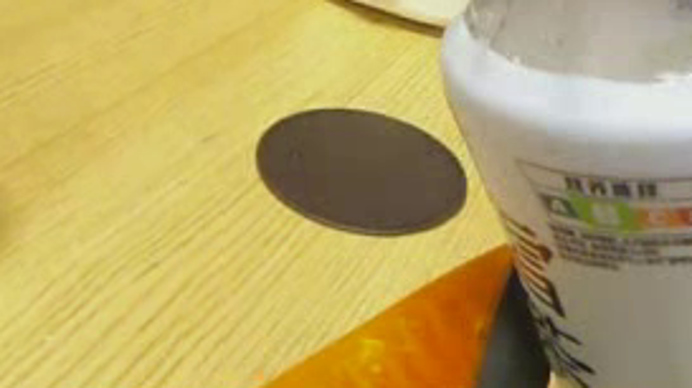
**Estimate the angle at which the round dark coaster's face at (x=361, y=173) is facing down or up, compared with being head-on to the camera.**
46 degrees up

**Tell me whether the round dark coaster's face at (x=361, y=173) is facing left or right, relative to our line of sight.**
right

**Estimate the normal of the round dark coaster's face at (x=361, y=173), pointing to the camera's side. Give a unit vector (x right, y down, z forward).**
(0.12, -0.69, -0.71)

